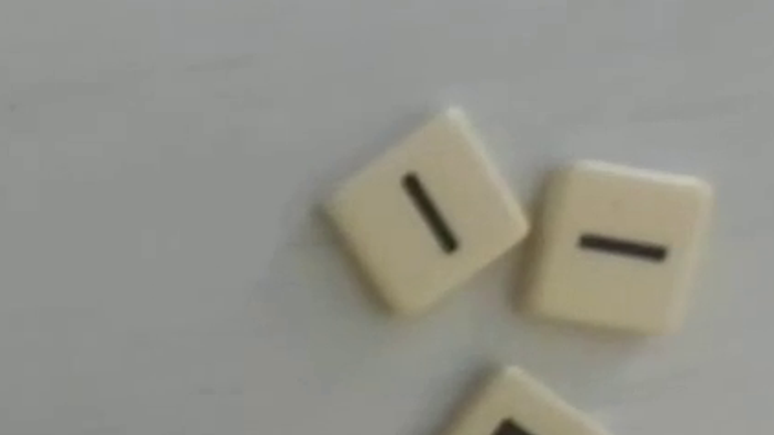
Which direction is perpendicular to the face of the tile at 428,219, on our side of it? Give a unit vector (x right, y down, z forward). [0.30, -0.01, -0.95]
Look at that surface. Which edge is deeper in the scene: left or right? right
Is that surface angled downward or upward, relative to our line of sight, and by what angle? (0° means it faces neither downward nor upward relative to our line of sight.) 0°
